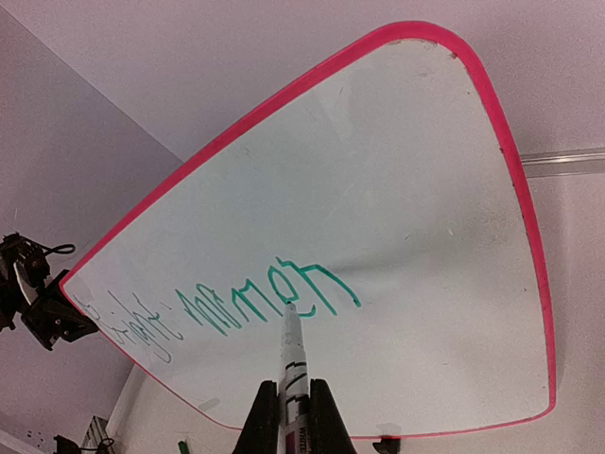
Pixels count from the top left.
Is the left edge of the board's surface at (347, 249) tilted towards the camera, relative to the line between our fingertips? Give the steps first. Normal (right, down, forward): (-0.28, 0.57, -0.77)
Line between the fingertips: (1.00, -0.01, 0.02)
Result: no
